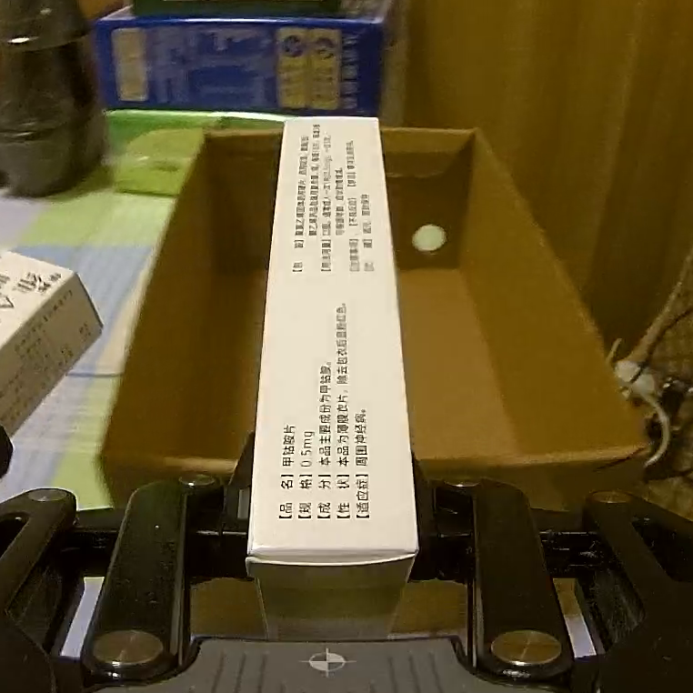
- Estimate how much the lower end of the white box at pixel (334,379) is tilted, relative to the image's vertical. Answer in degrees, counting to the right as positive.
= 0
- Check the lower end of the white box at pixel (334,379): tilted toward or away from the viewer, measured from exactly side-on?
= Toward
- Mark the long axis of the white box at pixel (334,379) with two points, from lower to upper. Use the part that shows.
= (335,638) and (331,117)
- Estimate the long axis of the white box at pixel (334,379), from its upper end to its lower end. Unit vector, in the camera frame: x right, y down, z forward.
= x=0.02, y=0.74, z=-0.67
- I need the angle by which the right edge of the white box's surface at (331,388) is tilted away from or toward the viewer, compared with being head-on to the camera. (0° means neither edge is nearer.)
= Toward by 1 deg
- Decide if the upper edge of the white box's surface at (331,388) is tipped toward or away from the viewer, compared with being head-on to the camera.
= Away
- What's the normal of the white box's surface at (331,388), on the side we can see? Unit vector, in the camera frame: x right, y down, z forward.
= x=0.00, y=-0.68, z=-0.74
